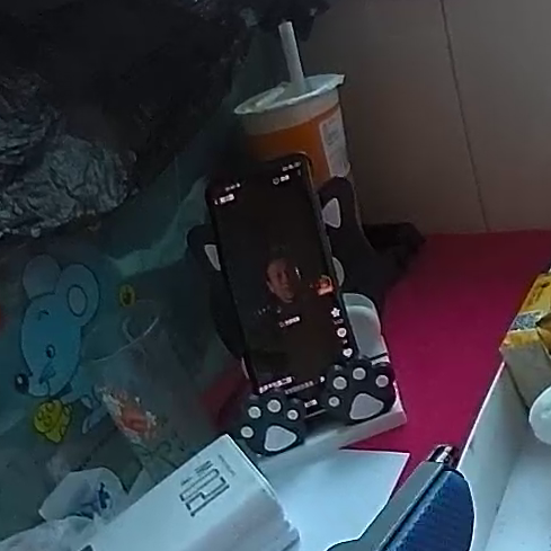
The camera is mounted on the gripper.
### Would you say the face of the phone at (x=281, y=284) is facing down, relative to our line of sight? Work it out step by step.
Normal (right, down, forward): [-0.25, -0.16, -0.96]
Result: No

